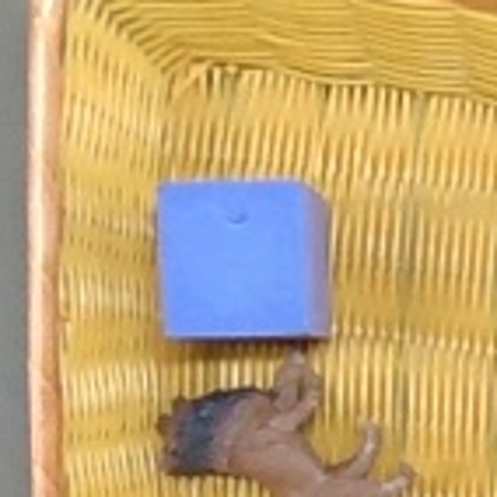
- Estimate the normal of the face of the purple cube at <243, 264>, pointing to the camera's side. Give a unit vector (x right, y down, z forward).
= (-0.18, -0.13, -0.97)
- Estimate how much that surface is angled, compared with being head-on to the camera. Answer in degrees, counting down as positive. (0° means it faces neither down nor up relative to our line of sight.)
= -7
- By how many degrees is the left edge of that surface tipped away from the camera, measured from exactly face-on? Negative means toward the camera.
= 11
